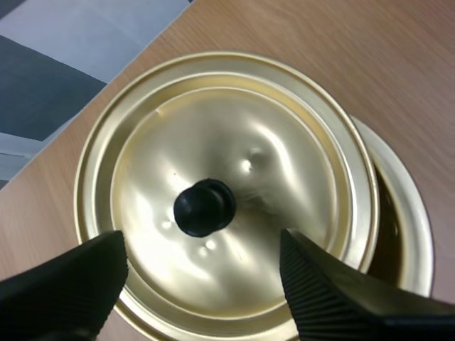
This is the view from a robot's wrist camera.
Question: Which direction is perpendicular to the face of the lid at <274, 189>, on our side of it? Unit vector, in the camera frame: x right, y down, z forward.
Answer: (-0.26, -0.03, -0.96)

